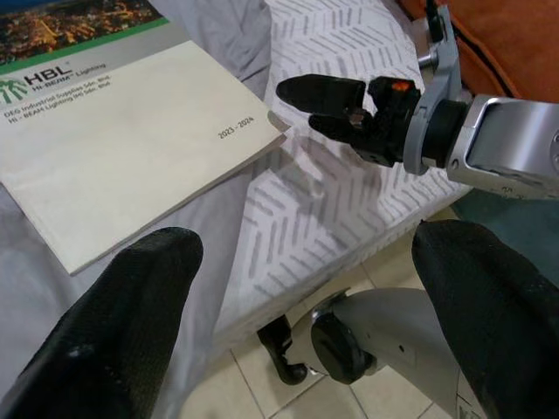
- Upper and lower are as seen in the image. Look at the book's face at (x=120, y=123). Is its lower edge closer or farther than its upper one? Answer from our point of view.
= closer
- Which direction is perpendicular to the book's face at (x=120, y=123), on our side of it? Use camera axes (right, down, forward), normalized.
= (0.25, -0.45, -0.86)
